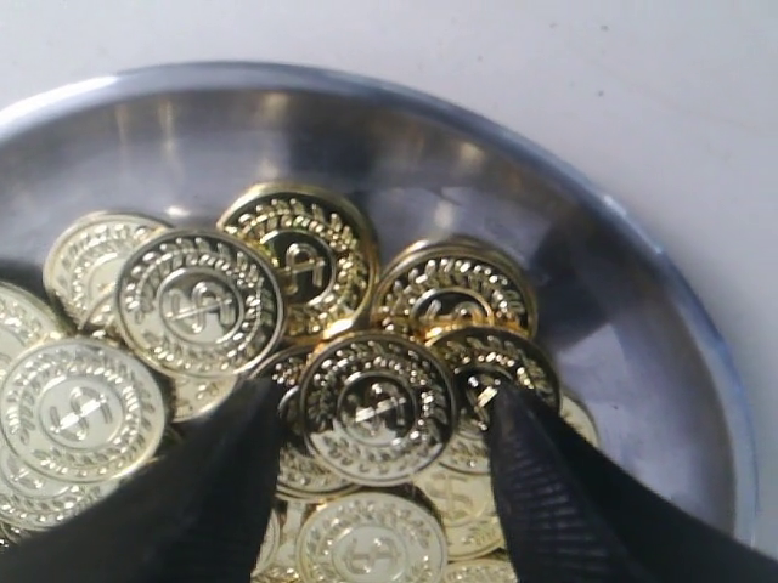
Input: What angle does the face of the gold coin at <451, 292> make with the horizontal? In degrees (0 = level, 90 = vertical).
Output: 6°.
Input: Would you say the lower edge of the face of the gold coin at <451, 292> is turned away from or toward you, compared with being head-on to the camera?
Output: Away from me.
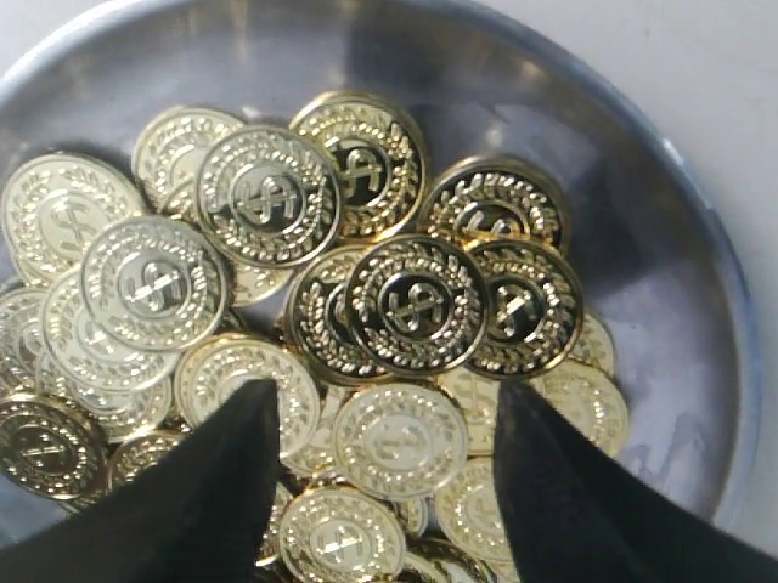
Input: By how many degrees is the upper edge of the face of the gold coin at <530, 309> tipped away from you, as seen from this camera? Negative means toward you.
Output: -16
